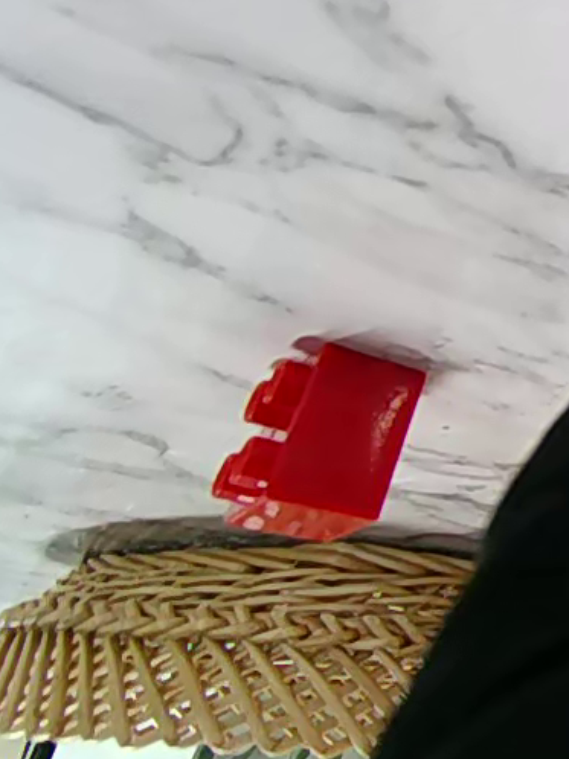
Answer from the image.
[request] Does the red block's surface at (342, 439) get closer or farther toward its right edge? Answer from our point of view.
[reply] Farther
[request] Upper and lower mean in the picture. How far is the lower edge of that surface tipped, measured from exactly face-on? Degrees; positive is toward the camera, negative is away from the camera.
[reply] 11
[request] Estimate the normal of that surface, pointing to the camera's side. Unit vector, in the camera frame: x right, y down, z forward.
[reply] x=0.19, y=-0.23, z=-0.95
